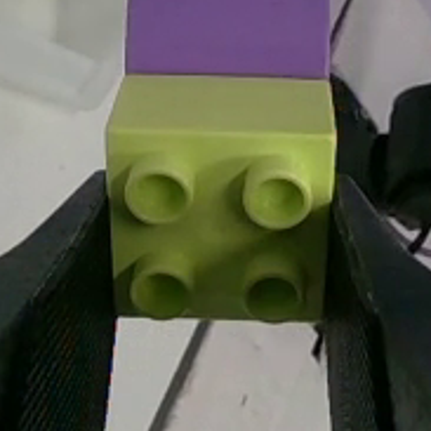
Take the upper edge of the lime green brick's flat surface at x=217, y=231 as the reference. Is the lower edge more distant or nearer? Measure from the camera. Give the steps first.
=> Normal (right, down, forward): [-0.02, 0.54, -0.84]
Result: more distant
